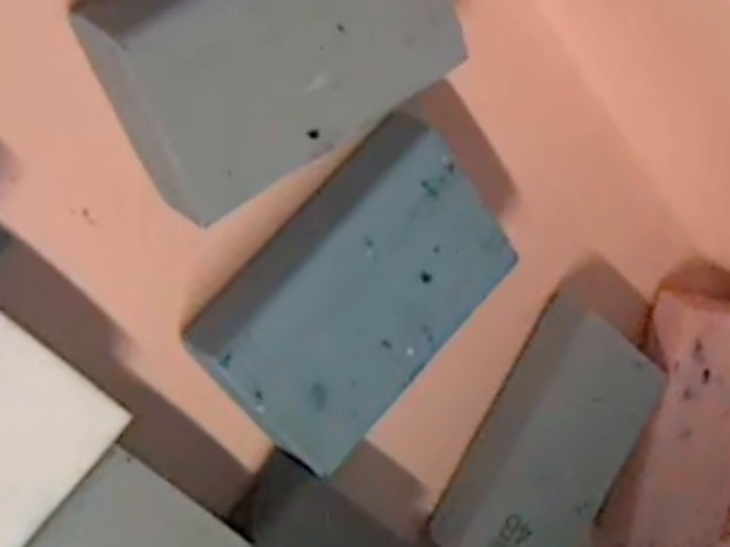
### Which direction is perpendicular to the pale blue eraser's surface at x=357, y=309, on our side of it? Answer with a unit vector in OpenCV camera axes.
[0.52, 0.28, -0.80]

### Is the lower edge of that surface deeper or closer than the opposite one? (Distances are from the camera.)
Deeper

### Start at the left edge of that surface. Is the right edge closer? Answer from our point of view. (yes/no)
No

